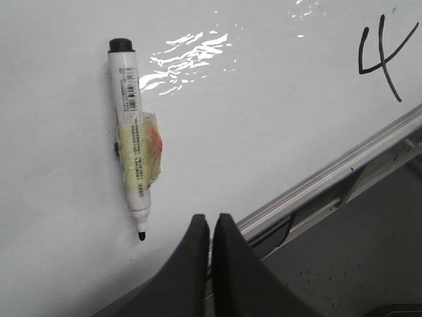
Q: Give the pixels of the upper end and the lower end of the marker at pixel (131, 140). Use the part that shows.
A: (120, 38) and (142, 240)
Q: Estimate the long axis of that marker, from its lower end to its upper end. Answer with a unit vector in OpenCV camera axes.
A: (-0.04, -0.95, -0.31)
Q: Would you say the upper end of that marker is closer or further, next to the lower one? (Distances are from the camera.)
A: Closer
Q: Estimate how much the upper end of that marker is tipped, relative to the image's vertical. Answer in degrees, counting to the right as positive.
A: -6
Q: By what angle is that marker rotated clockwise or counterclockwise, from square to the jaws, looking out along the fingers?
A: CCW by 5 deg
